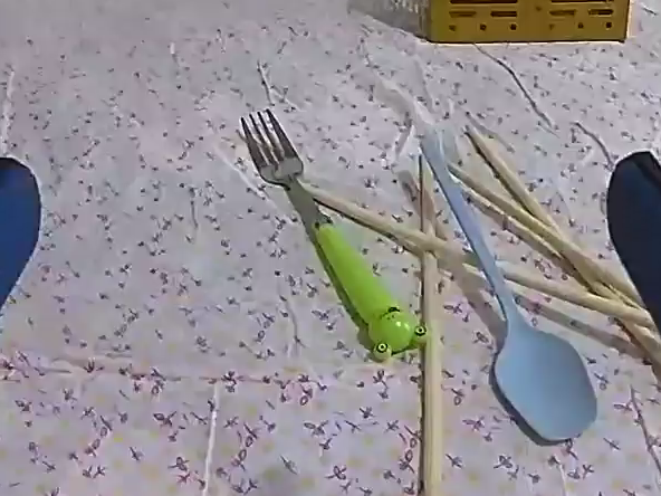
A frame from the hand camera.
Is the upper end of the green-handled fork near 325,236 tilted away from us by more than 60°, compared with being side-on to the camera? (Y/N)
N
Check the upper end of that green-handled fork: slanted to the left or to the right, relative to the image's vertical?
Left
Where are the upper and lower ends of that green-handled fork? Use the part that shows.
249,115 and 405,354
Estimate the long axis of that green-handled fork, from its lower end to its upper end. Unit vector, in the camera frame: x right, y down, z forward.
x=-0.36, y=-0.57, z=0.74
